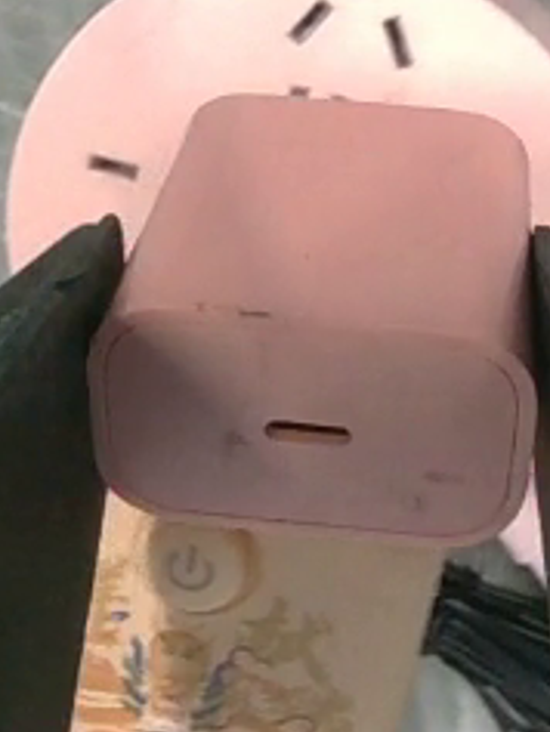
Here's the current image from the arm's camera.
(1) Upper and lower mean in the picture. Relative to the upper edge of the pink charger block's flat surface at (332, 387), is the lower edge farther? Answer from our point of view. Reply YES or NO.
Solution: YES
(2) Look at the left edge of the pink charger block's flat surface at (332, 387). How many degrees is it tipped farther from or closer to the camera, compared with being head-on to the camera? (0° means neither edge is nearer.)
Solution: Farther by 7°
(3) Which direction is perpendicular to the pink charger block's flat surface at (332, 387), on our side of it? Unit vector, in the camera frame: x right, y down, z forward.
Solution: (-0.14, 0.52, -0.84)
